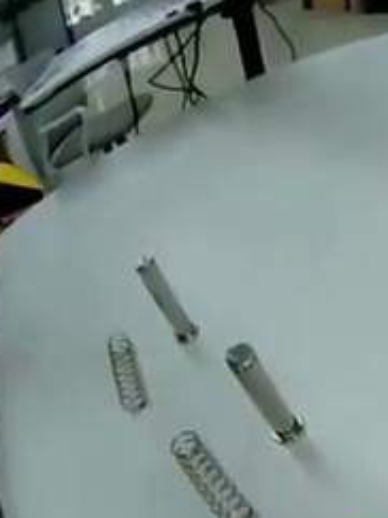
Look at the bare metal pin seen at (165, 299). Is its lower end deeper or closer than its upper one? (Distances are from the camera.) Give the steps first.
Ends: lower (192, 339); upper (141, 258)
Axis, upper to lower (right, down, forward): x=0.40, y=0.73, z=0.56
Result: deeper

